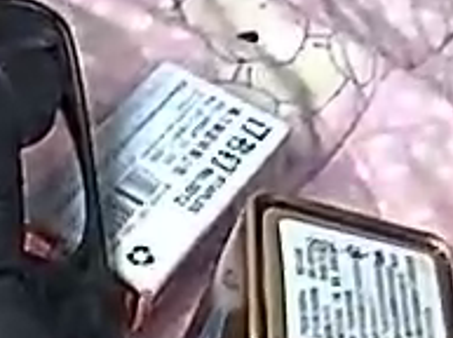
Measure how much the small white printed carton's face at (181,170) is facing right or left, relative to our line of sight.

14 degrees right.

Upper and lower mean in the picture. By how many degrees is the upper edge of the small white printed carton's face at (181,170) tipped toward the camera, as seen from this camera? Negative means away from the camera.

-44

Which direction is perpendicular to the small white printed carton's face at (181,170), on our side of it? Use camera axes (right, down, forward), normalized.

x=0.20, y=-0.68, z=-0.70

